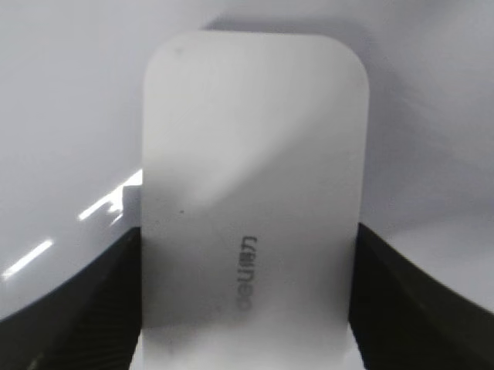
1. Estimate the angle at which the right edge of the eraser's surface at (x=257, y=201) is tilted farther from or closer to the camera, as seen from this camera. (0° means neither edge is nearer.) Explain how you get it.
Normal (right, down, forward): x=0.02, y=0.13, z=-0.99
Result: 3° farther
